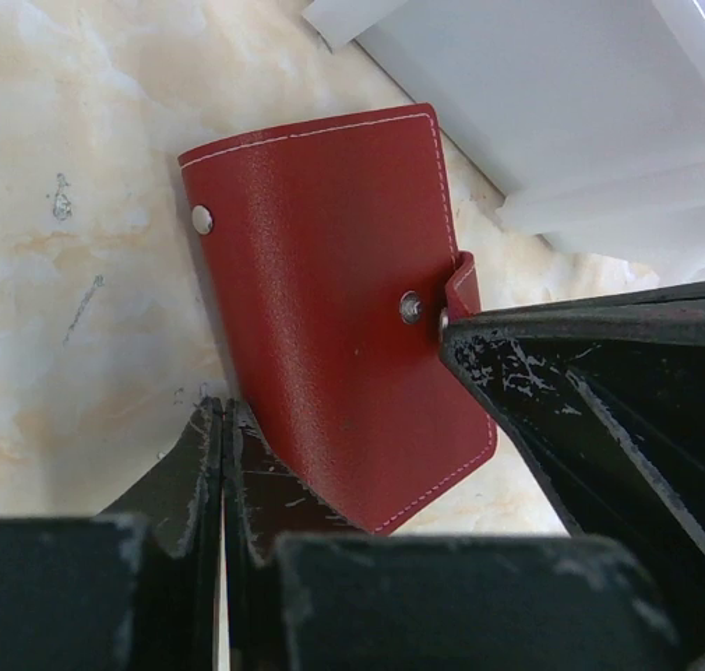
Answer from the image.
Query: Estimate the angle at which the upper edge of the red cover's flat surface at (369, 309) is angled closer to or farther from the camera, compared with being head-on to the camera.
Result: 1° closer to the camera
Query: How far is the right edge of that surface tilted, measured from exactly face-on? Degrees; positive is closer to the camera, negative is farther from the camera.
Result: -41
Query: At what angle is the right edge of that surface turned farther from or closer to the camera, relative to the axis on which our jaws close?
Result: 27° farther from the camera
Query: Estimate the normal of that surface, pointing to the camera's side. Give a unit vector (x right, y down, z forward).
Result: (0.63, 0.04, -0.77)
